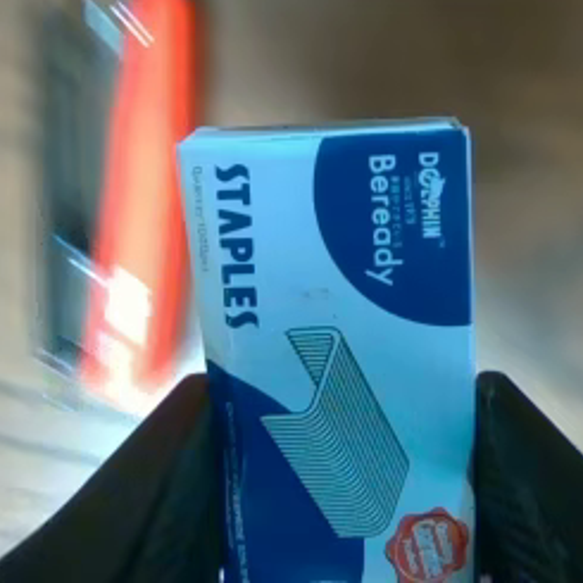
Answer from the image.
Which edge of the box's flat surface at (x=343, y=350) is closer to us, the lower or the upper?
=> the upper edge
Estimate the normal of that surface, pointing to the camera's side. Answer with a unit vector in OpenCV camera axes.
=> x=-0.05, y=0.32, z=-0.95
